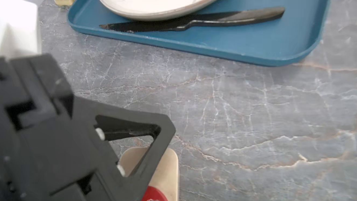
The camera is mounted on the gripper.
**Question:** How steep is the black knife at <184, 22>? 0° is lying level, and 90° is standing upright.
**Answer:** 0°

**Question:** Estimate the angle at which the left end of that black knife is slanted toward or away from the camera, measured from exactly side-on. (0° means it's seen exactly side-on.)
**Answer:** away from the camera by 7°

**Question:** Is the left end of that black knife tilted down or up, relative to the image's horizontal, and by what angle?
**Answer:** down by 5°

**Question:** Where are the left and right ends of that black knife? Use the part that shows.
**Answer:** <100, 30> and <283, 14>

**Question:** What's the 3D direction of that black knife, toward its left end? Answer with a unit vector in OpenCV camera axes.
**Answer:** [-0.99, -0.04, 0.11]

